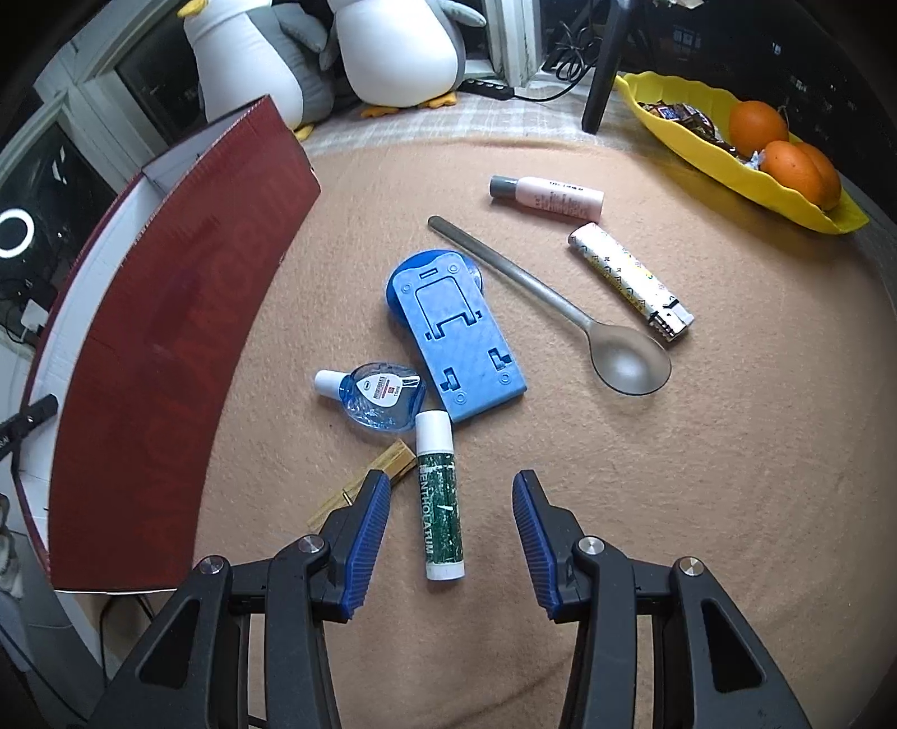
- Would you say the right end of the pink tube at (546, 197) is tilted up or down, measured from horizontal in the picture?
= down
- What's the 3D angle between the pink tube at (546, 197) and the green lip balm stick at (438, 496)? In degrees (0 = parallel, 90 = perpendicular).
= 60°
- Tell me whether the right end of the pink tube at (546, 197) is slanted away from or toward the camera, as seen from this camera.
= toward
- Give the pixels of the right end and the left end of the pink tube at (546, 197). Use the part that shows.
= (602, 210) and (489, 187)
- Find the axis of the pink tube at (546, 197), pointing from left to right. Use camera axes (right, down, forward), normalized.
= [0.88, 0.31, -0.37]
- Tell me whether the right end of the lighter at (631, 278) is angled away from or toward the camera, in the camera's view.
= toward
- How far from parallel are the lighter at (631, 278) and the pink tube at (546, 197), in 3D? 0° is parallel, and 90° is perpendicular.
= 33°
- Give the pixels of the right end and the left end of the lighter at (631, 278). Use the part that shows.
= (683, 334) and (575, 227)
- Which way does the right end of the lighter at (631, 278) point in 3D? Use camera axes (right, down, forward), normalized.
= [0.53, 0.74, -0.42]
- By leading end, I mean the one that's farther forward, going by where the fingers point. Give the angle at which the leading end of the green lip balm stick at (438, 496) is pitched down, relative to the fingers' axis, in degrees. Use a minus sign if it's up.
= -54
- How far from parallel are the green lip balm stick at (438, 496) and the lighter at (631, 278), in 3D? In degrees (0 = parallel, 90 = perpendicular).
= 28°
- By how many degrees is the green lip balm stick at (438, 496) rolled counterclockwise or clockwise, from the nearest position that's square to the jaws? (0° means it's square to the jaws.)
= 6° counterclockwise
